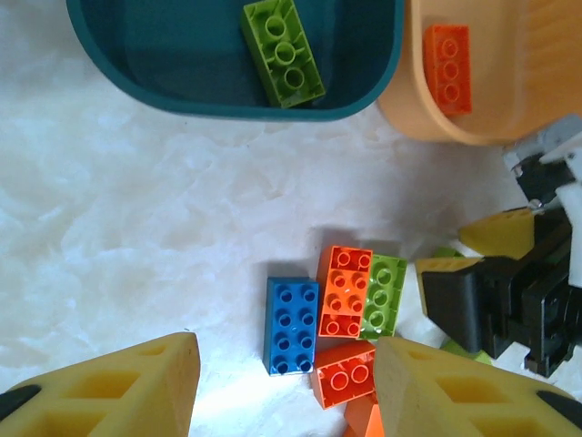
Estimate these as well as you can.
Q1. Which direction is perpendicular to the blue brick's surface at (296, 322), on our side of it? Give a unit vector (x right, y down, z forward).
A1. [0.31, 0.06, -0.95]

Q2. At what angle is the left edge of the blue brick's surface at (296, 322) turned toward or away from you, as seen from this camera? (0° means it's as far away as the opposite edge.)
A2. 20° toward me

